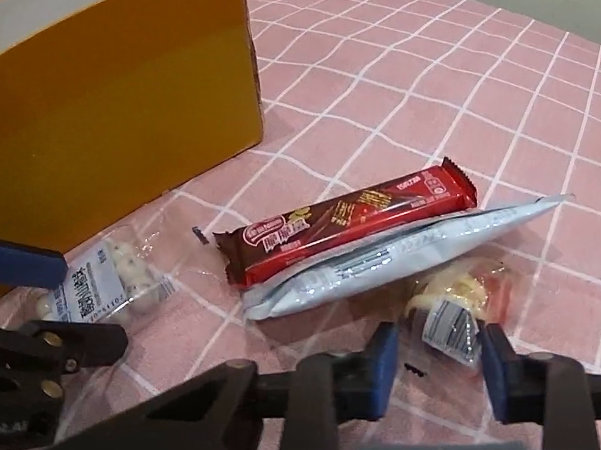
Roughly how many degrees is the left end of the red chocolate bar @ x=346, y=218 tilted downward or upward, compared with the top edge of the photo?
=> 20° down.
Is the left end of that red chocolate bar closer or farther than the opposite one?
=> Closer.
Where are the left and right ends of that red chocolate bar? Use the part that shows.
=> x=222, y=264 and x=471, y=173
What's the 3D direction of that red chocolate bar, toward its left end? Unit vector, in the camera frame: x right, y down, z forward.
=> (-0.93, 0.34, -0.12)
